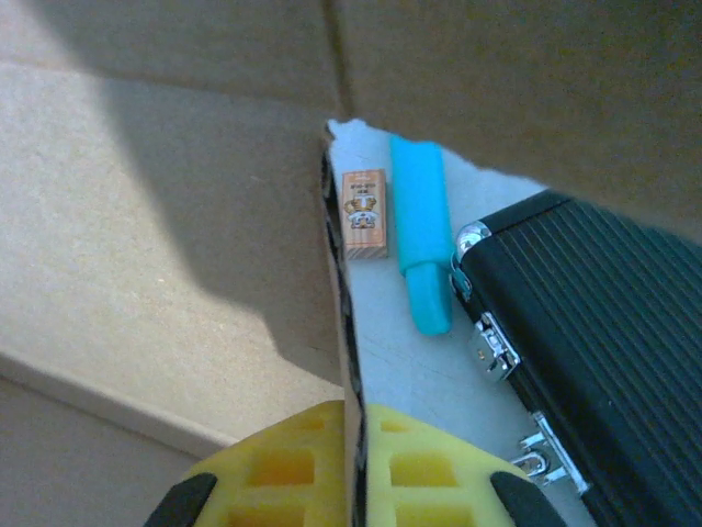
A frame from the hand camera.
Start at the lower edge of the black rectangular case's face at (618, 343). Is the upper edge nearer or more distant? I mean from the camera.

More distant

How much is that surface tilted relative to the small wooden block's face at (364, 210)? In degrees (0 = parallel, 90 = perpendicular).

1°

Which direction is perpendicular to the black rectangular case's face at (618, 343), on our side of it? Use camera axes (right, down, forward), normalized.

(-0.16, -0.45, -0.88)

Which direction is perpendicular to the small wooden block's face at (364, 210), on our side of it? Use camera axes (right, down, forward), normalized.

(-0.19, -0.45, -0.87)

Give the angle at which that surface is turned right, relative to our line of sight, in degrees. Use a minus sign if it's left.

-11

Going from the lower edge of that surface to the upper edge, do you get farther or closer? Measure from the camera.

Farther

